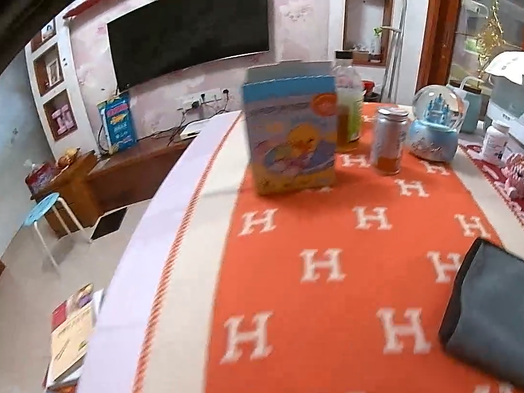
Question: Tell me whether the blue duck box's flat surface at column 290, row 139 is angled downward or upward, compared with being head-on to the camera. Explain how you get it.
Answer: Normal (right, down, forward): x=0.10, y=0.50, z=-0.86
Result: Downward

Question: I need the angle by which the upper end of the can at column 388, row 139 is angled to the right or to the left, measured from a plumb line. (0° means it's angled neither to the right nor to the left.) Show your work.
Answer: Ends: upper column 393, row 105; lower column 383, row 174
Axis, lower to upper (right, down, forward): x=-0.11, y=-0.87, z=-0.48
Up: x=-0.15, y=-0.84, z=-0.53
Result: 1 degree to the right

